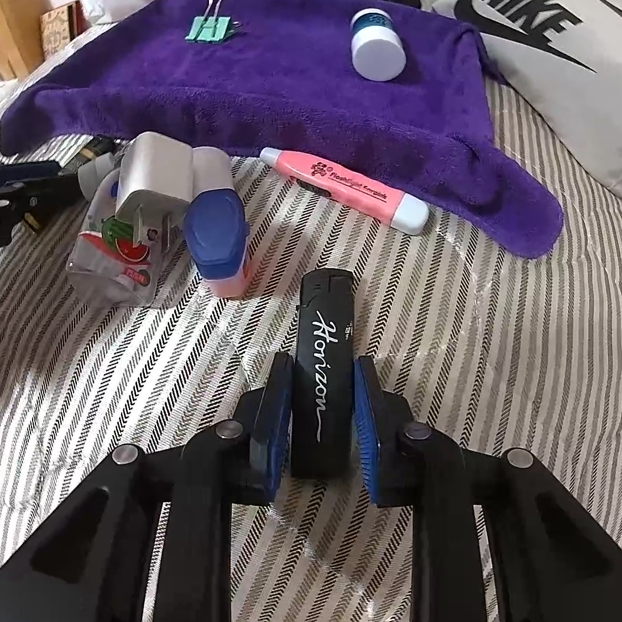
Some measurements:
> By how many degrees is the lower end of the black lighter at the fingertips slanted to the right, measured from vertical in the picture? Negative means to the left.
-2
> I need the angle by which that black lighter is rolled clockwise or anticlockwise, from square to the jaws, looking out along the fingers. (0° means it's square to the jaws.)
Clockwise by 2°
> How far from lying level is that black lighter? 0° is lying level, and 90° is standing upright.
4°
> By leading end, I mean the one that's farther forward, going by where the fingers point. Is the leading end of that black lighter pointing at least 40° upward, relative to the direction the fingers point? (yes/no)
Yes
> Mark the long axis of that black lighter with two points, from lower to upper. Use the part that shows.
(319,480) and (325,268)
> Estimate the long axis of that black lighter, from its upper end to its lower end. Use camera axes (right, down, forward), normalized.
[-0.04, 0.95, -0.30]
